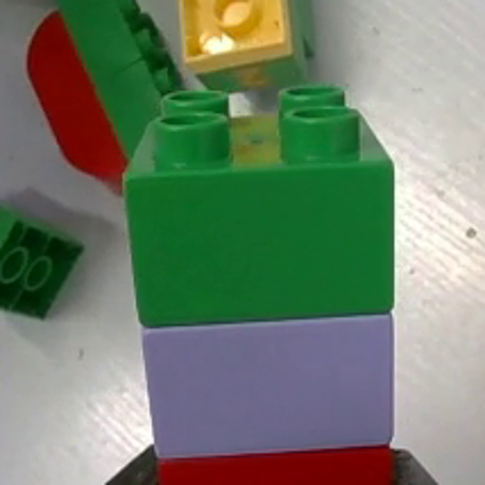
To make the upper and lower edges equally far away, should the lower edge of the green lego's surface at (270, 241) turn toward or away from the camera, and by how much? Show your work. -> Normal (right, down, forward): (0.00, 0.33, -0.94)
Result: Turn it toward the camera by 19°
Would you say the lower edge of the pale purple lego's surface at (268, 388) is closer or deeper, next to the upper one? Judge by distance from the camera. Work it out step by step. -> Normal (right, down, forward): (-0.02, 0.34, -0.94)
Result: Deeper
